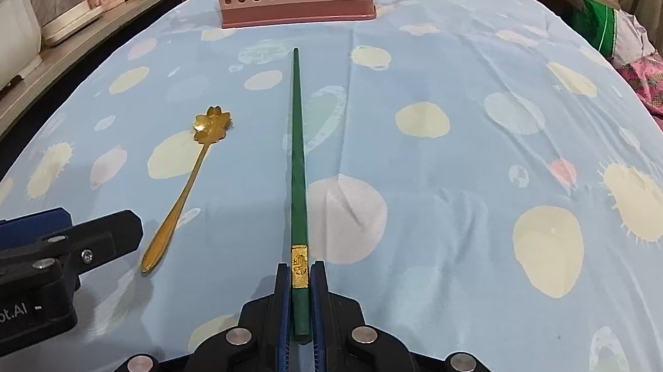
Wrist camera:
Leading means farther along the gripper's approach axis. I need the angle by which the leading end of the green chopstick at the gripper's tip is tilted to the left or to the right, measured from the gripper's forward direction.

2° to the left

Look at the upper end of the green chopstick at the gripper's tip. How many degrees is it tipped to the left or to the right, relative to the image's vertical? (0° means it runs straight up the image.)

1° to the left

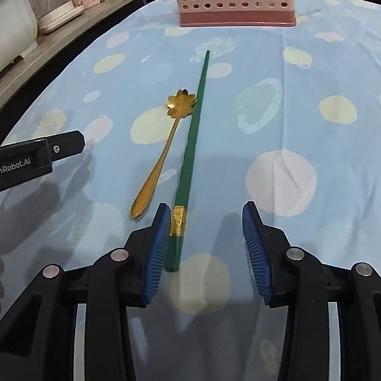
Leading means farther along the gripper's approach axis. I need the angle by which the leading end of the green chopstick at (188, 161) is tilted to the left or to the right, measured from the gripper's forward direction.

6° to the right

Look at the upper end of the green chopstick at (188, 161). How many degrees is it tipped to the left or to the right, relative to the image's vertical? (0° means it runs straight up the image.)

10° to the right

